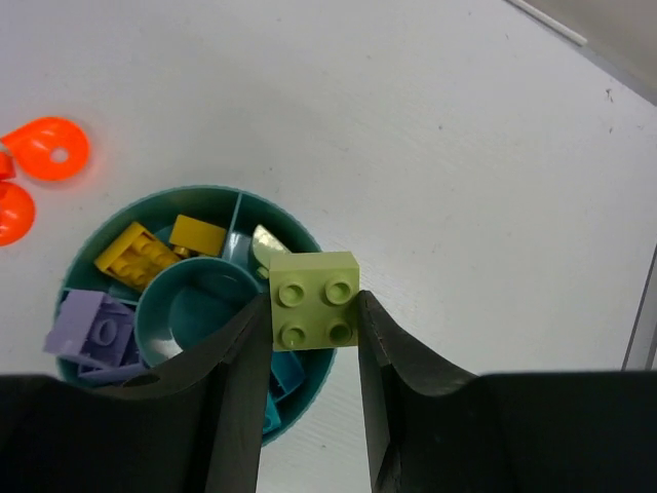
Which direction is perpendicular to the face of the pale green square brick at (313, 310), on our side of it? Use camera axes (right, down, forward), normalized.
x=0.08, y=0.23, z=-0.97
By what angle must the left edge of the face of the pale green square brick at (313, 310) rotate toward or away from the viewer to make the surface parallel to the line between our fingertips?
turn it 5° away from the viewer
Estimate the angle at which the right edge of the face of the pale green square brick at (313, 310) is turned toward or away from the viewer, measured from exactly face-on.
3° away from the viewer
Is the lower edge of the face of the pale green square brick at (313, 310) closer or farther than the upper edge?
farther
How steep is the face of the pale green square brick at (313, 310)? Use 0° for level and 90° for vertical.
24°
